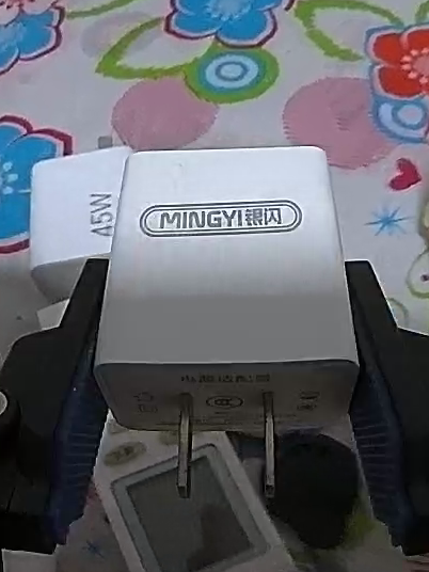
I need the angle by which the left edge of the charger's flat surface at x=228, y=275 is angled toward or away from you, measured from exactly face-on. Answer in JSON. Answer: {"direction": "away", "degrees": 4}
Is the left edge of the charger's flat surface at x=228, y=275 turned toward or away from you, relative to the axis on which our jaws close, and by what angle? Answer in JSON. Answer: {"direction": "away", "degrees": 3}
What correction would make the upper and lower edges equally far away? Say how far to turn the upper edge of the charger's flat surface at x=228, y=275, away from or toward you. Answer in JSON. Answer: {"turn": "toward", "degrees": 31}
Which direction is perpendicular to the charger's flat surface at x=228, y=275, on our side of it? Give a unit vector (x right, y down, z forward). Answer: (-0.07, -0.50, -0.86)
